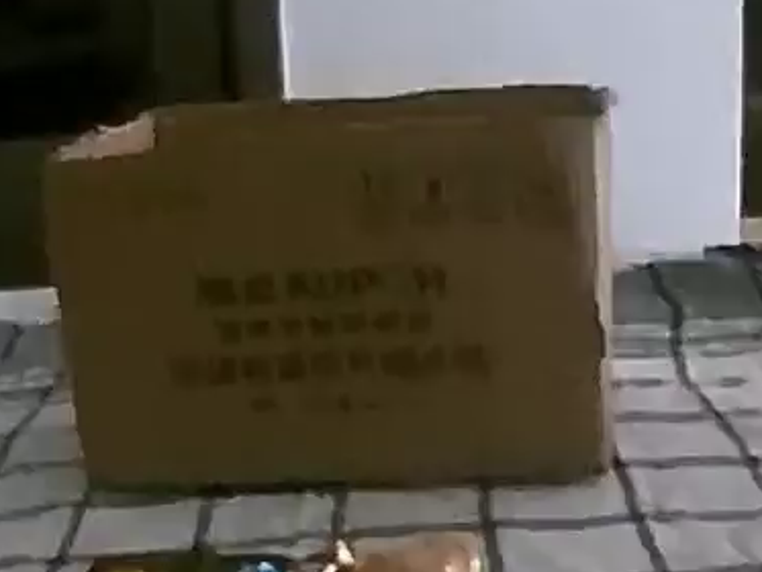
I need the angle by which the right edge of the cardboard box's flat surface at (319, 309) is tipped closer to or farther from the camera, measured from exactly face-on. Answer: closer to the camera by 13 deg
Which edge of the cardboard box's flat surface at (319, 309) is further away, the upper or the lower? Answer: the lower edge
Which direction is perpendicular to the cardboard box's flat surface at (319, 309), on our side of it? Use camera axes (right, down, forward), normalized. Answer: [-0.17, 0.28, -0.95]
